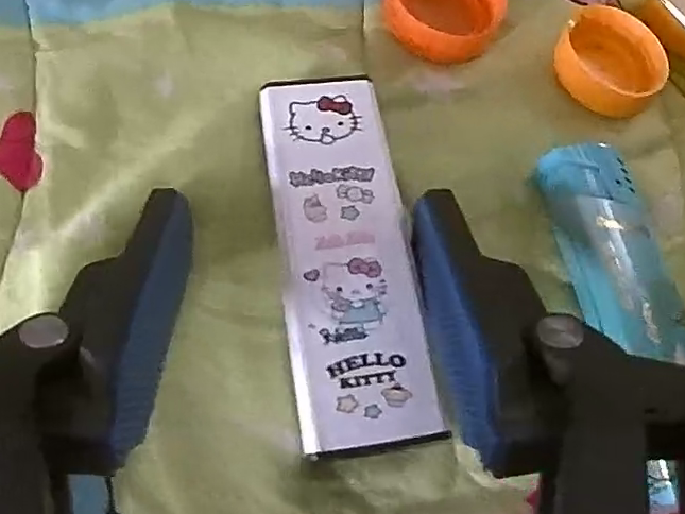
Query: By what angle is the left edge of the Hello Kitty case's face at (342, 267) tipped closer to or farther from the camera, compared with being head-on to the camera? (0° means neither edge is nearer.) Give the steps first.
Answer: Normal (right, down, forward): x=0.04, y=-0.31, z=-0.95
Result: 2 degrees closer
